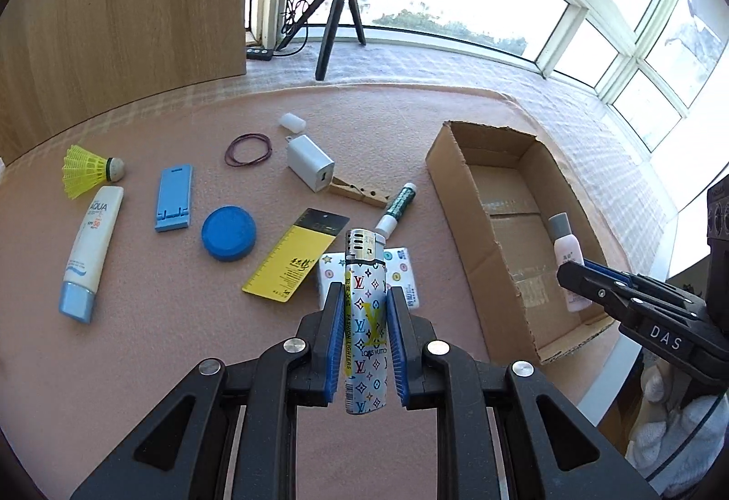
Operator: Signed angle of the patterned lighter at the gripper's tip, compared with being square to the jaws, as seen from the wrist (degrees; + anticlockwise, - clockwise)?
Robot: 1
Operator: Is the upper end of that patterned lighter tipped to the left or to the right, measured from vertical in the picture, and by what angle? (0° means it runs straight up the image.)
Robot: 1° to the left
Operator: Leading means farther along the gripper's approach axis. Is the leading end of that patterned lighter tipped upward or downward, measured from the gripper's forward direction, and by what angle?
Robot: 58° upward
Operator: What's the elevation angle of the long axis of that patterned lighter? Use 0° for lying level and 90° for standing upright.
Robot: 15°
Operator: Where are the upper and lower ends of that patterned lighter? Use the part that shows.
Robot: [363, 228] and [367, 414]
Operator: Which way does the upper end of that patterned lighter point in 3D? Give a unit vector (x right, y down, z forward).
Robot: [-0.02, -0.98, 0.18]
